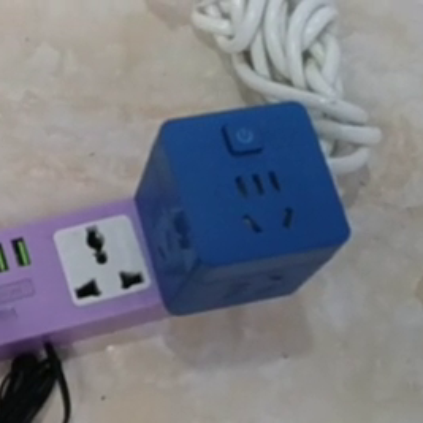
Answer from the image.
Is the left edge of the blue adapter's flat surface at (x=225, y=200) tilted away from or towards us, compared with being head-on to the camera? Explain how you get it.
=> Normal (right, down, forward): (0.29, -0.37, -0.88)
Result: Towards
